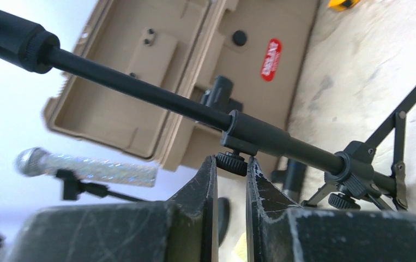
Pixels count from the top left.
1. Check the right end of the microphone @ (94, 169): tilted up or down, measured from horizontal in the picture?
Down
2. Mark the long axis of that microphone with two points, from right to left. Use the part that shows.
(155, 179) and (16, 157)
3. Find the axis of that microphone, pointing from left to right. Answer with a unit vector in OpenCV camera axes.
[0.97, 0.21, 0.14]
